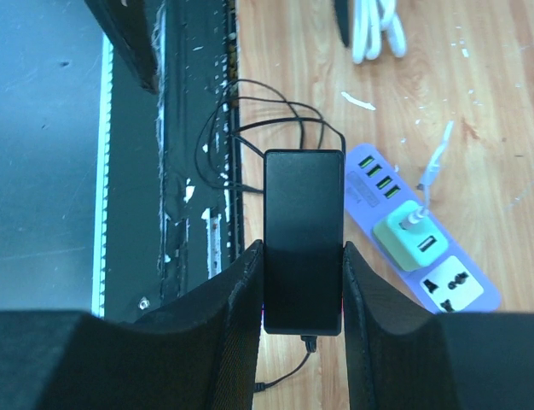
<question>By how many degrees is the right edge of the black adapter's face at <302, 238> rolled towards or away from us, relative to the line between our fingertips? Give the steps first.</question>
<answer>Normal (right, down, forward): x=-0.19, y=0.06, z=-0.98
Line between the fingertips: x=0.99, y=0.00, z=-0.14
Result: Towards by 3 degrees</answer>
